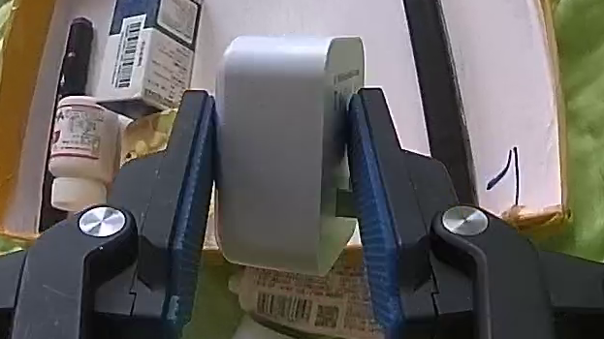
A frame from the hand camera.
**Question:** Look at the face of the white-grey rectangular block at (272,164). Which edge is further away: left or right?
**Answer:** the left edge

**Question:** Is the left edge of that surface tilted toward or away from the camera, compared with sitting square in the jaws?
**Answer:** away from the camera

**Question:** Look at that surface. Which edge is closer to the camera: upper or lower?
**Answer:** the upper edge

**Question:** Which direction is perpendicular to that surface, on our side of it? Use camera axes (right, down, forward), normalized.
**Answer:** [-0.24, 0.18, -0.95]

